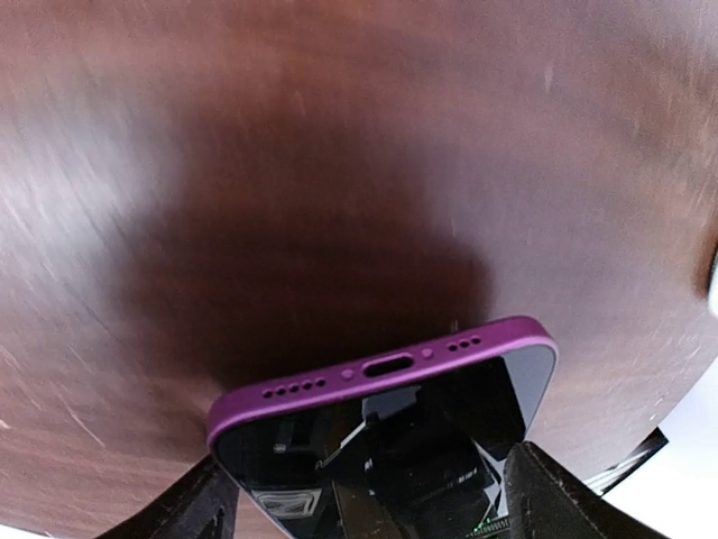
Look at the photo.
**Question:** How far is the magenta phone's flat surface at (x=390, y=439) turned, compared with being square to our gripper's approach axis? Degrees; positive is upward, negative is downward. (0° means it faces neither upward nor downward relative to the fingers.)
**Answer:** -4

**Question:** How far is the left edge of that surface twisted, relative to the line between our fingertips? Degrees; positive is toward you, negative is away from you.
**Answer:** 10

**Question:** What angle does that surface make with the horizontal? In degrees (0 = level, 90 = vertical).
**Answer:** 8 degrees.

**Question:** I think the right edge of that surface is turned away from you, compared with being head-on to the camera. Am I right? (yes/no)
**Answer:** Yes.

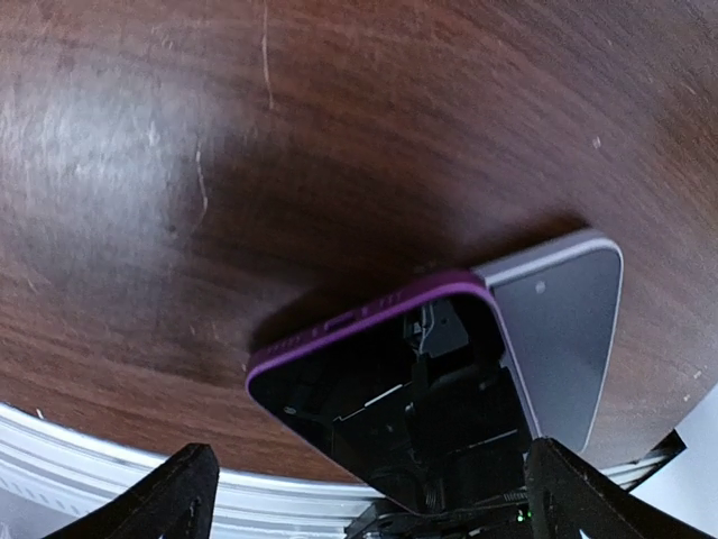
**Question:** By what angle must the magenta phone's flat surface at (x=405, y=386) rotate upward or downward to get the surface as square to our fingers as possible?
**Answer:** Turn it upward by 10 degrees.

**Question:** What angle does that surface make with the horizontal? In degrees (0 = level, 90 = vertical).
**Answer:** 3 degrees.

